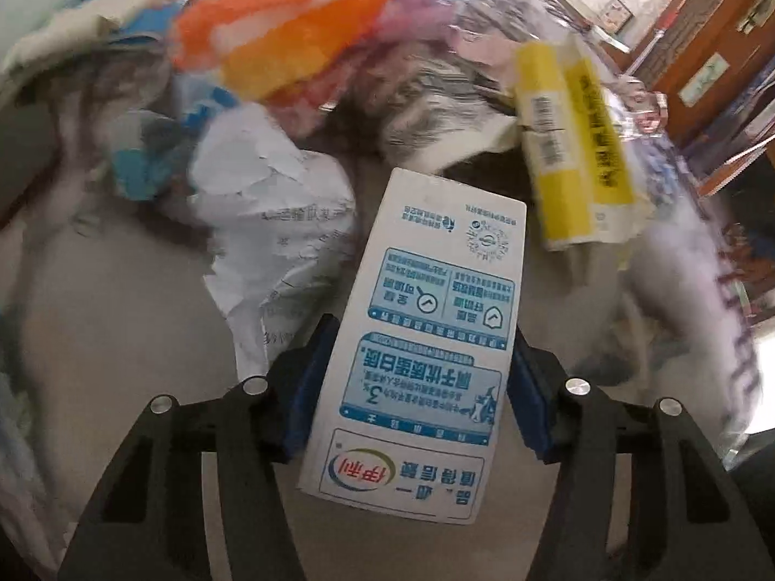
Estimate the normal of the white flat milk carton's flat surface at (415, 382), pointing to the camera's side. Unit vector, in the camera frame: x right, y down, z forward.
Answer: (0.07, -0.34, -0.94)
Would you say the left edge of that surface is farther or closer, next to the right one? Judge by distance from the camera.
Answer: closer
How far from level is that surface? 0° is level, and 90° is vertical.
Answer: 8°
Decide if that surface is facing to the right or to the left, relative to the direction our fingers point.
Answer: to the right
